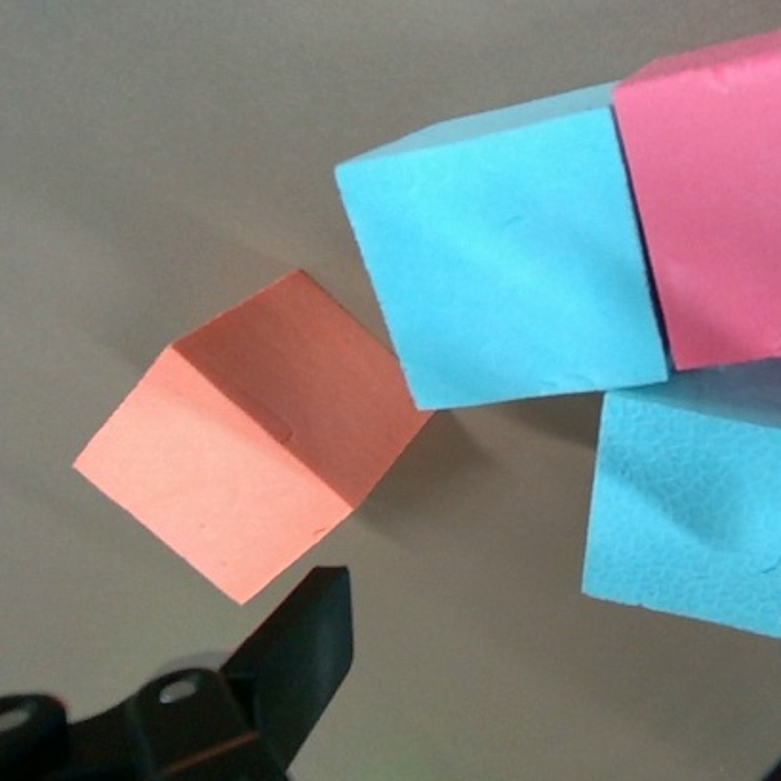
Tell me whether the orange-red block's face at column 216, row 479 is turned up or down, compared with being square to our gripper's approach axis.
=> Down
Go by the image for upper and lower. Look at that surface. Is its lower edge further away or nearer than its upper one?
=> Further away
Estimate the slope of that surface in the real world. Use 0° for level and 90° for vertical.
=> 0°
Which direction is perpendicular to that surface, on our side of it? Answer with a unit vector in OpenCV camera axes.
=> (-0.42, 0.46, -0.78)
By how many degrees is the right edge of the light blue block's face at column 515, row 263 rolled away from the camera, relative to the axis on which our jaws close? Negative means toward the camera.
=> -10
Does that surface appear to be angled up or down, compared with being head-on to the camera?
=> Down
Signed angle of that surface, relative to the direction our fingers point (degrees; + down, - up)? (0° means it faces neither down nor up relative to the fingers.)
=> 19
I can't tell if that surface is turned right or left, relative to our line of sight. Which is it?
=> Left
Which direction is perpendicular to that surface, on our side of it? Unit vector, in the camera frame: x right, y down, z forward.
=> (-0.42, 0.47, -0.78)
